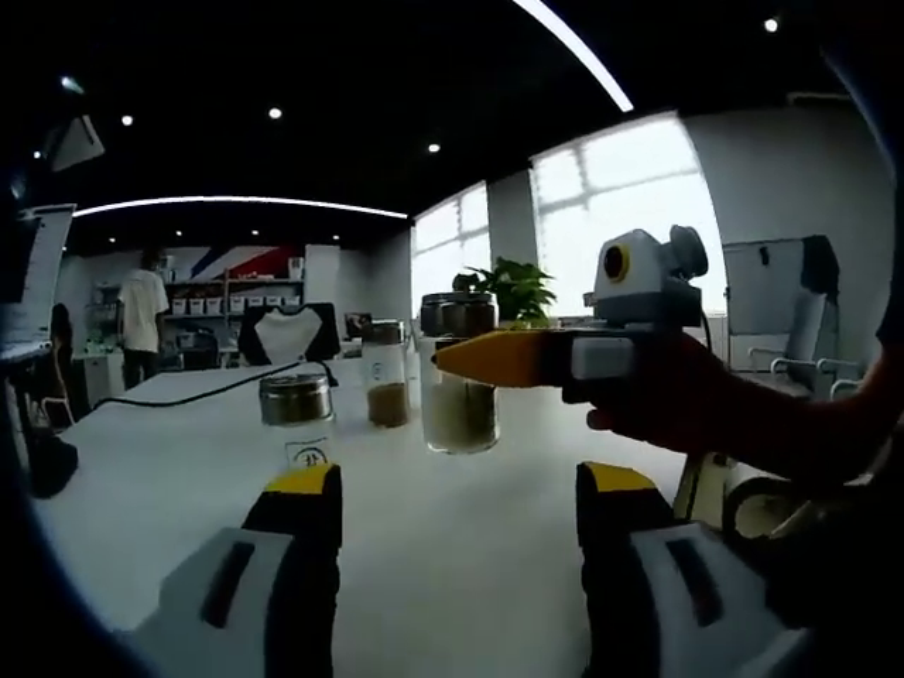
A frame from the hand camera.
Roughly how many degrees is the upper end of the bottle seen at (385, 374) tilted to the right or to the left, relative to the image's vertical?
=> left by 5 degrees
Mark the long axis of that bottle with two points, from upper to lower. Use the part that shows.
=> (381, 320) and (390, 427)
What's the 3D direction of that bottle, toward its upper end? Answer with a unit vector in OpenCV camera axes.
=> (-0.06, -1.00, -0.03)
